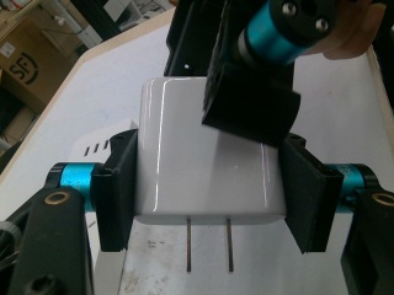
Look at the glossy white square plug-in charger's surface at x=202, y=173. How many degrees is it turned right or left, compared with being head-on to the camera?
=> 7 degrees right.
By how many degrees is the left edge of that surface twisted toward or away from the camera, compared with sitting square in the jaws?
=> 2 degrees toward.
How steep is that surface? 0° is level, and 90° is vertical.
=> 38 degrees.
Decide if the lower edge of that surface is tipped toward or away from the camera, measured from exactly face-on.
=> Toward.
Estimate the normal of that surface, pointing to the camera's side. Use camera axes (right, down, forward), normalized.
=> x=0.10, y=-0.35, z=-0.93
